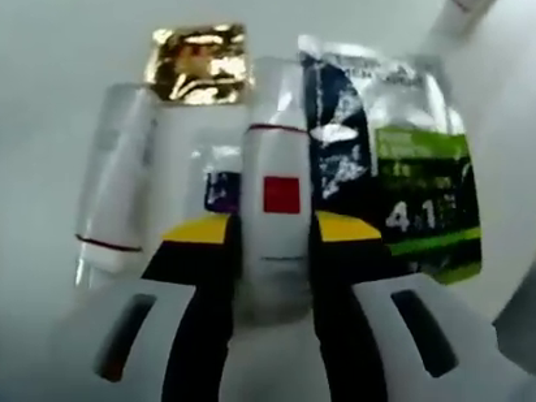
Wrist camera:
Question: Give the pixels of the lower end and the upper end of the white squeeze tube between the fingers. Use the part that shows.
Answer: [272, 323] and [277, 57]

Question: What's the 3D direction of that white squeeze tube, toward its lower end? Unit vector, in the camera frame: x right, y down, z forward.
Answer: x=-0.02, y=0.98, z=-0.22

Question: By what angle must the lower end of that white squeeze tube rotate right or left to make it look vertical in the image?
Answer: turn it right by 1 degree

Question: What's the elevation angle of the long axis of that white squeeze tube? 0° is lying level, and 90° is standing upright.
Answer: 4 degrees

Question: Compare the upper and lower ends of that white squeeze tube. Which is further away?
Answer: upper

